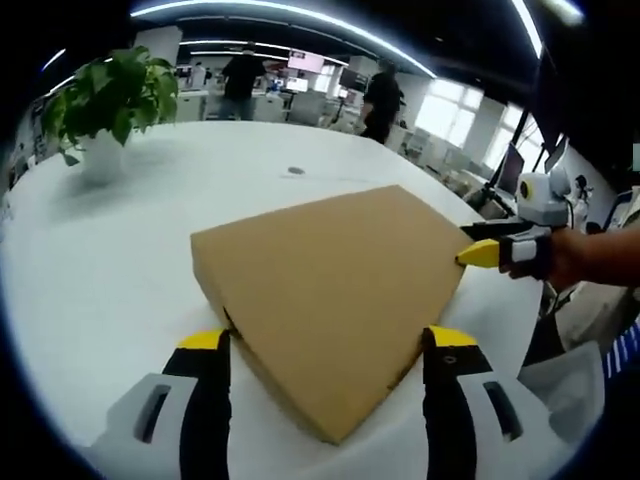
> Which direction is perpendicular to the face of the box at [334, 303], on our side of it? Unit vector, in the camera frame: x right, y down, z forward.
x=0.23, y=-0.74, z=-0.63
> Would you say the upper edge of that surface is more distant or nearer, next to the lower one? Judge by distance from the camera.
more distant
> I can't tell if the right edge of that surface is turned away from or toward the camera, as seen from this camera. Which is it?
away from the camera
